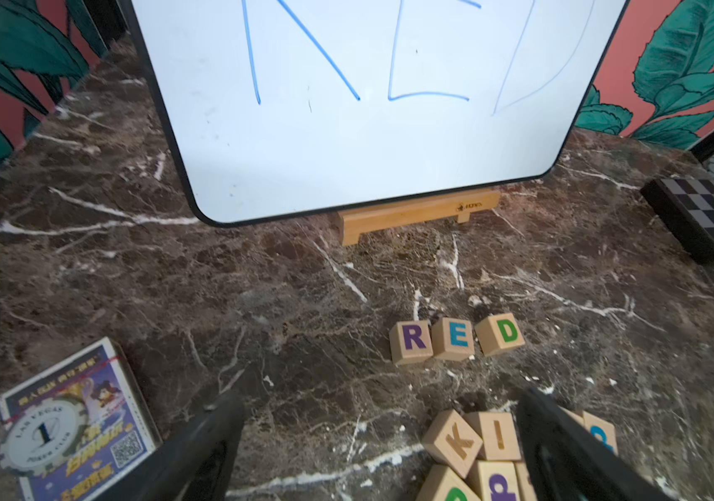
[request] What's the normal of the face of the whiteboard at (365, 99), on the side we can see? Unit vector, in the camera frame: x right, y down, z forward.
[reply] [0.35, 0.58, -0.73]
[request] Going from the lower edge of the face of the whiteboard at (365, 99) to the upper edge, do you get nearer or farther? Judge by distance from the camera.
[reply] nearer
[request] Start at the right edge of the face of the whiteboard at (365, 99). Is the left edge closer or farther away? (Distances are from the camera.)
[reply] closer
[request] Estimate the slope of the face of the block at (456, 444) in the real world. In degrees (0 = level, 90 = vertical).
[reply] 1 degree
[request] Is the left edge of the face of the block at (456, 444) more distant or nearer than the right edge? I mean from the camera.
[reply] nearer
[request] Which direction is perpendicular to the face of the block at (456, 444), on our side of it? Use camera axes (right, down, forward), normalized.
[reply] [0.13, -0.53, -0.84]
